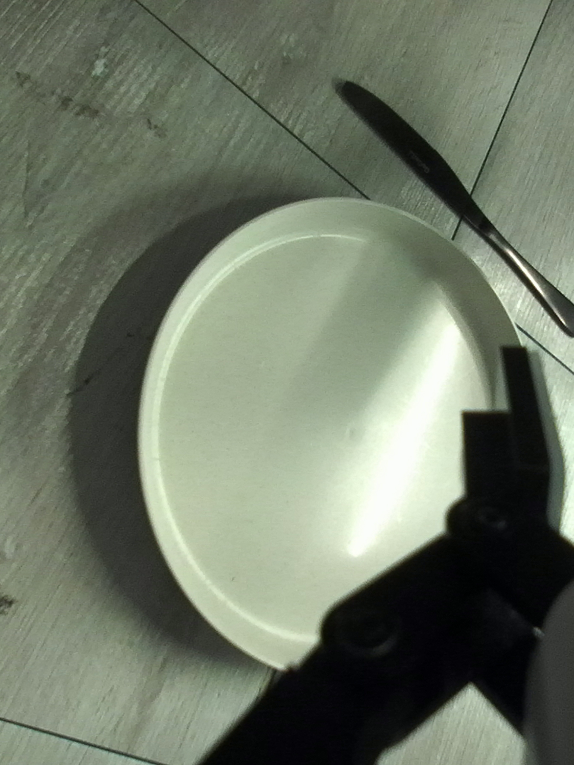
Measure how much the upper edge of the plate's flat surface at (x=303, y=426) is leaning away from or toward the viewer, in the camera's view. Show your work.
Normal (right, down, forward): [0.48, -0.09, -0.87]
Result: 3° away
